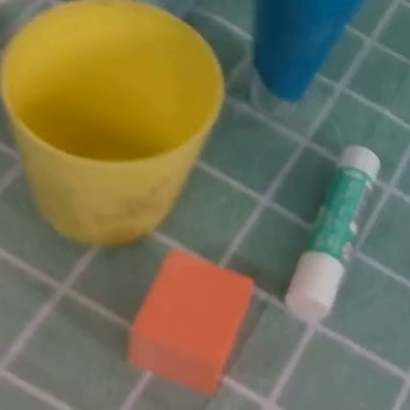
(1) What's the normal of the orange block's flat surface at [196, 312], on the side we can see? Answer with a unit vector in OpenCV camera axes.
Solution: x=0.12, y=-0.43, z=-0.89
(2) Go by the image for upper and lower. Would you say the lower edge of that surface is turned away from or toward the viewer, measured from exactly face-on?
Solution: toward
